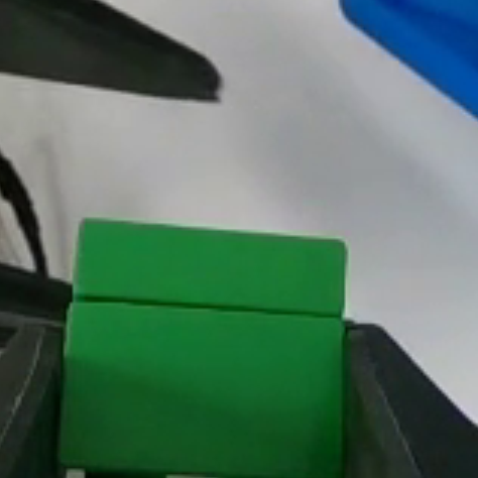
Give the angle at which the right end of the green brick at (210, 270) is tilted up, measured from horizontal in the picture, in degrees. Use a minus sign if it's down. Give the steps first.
Ends: right (345, 279); left (75, 260)
Result: -4
